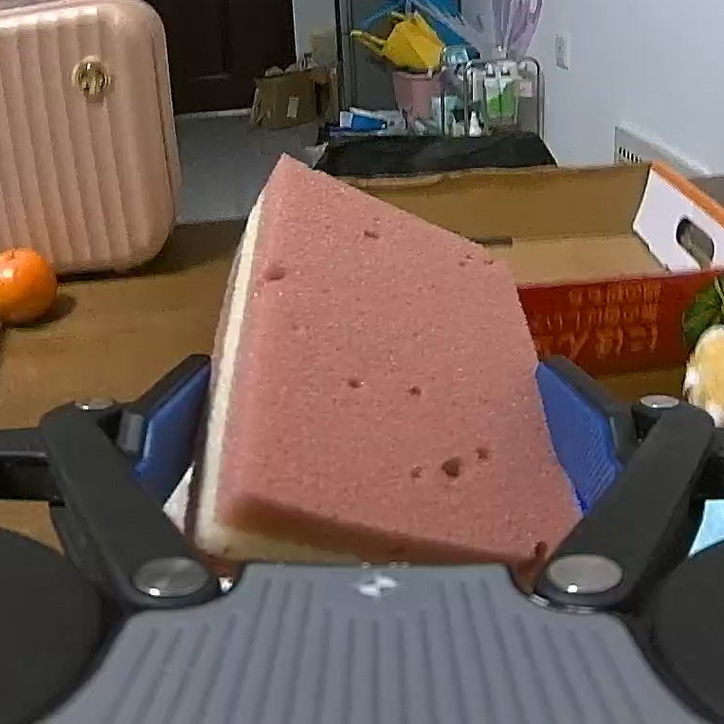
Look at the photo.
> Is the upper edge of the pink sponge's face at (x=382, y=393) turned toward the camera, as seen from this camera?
No.
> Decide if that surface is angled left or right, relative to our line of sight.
Right.
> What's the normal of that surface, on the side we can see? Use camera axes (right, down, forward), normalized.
x=0.39, y=-0.66, z=-0.64
